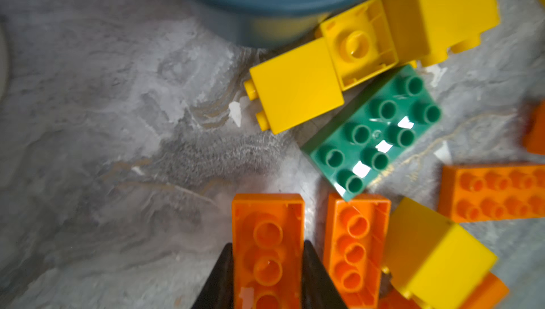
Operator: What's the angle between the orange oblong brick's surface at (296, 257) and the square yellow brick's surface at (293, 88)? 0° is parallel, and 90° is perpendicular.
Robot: 14°.
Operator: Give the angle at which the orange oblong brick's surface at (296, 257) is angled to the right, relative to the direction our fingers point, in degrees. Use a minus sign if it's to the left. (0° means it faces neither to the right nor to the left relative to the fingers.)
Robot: 2
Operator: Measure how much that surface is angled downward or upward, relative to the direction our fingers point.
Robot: Up by 32°.
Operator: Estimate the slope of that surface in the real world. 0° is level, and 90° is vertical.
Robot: 14°.
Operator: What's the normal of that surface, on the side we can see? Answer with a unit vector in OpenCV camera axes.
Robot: (0.07, -0.05, -1.00)
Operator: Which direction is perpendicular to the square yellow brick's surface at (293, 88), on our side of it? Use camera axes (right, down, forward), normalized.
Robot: (0.14, 0.18, -0.97)
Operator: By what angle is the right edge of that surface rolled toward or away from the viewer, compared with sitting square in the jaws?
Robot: Away by 5°.
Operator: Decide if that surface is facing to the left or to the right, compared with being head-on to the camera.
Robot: Right.
